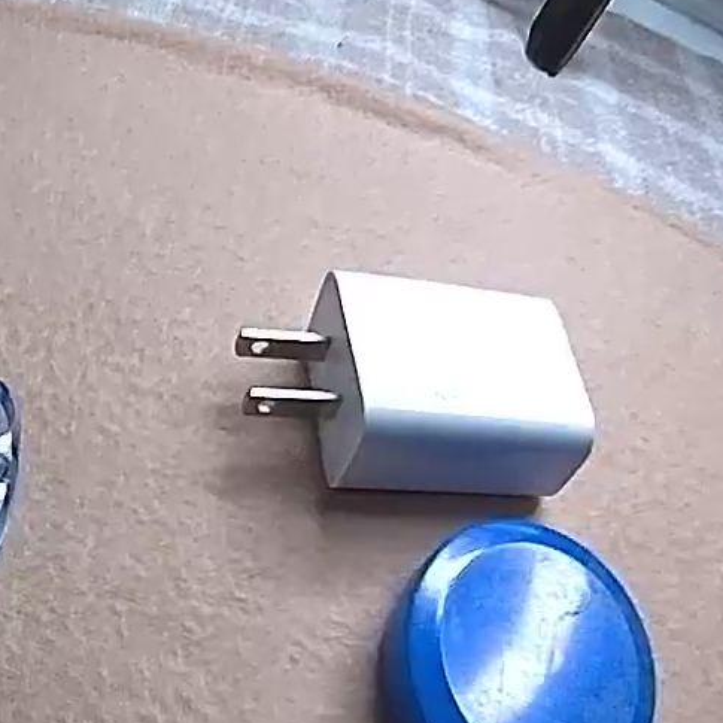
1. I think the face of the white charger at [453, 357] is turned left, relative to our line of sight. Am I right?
no
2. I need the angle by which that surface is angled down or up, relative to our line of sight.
up by 40°
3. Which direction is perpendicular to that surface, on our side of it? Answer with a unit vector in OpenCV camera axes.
x=0.30, y=-0.60, z=-0.75
